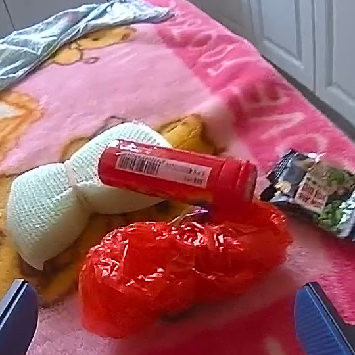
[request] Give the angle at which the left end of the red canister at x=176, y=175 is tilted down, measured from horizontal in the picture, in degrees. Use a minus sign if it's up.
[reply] -11
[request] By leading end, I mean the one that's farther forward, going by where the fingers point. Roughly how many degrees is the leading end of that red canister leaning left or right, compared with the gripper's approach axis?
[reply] 65° left
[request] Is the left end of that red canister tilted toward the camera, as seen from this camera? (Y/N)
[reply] N
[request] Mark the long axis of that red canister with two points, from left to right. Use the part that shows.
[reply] x=99, y=160 and x=254, y=190
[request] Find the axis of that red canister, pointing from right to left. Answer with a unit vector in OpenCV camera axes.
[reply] [-0.91, -0.18, 0.37]
